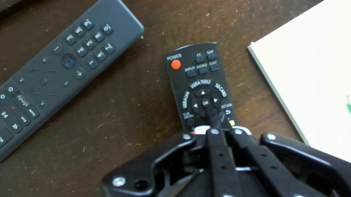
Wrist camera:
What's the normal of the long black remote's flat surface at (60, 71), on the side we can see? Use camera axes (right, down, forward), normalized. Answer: (0.02, 0.01, -1.00)
